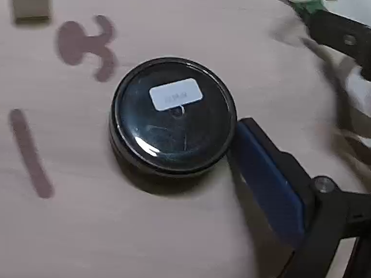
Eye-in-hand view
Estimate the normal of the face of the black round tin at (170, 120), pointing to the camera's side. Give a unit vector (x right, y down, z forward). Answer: [0.26, -0.30, -0.92]
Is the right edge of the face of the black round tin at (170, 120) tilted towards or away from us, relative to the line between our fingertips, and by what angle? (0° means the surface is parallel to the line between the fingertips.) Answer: 0°
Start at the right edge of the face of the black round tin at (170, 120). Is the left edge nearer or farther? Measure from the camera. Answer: nearer
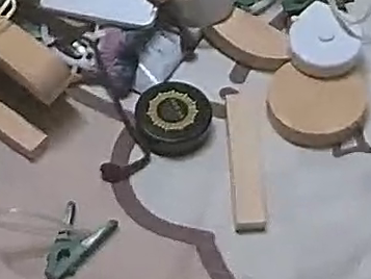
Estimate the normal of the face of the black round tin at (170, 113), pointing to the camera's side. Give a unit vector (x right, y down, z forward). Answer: [0.03, -0.46, -0.89]
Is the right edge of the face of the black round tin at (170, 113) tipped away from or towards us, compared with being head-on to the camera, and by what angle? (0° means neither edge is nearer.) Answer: away by 1°
